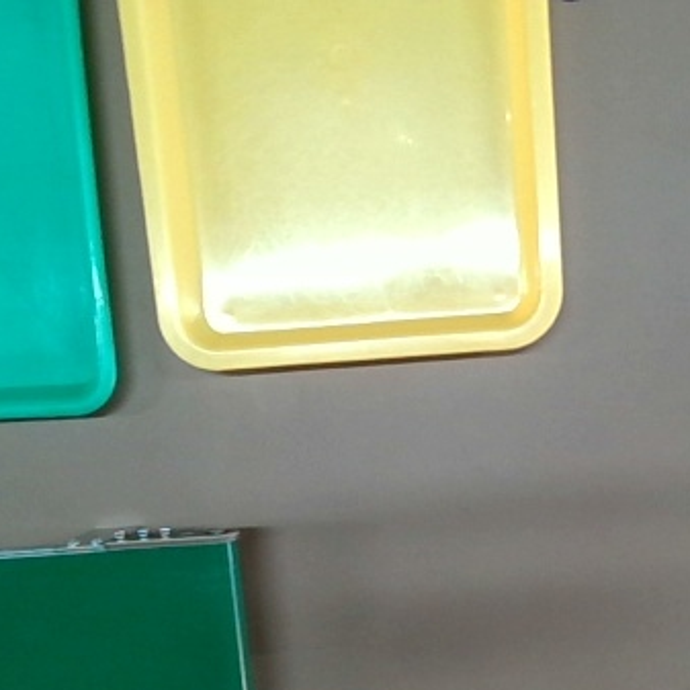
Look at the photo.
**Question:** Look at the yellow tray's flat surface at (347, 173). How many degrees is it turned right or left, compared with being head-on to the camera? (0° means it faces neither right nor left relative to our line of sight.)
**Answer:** 6 deg left

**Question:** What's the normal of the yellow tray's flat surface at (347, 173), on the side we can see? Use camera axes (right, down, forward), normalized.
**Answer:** [-0.12, -0.02, -0.99]

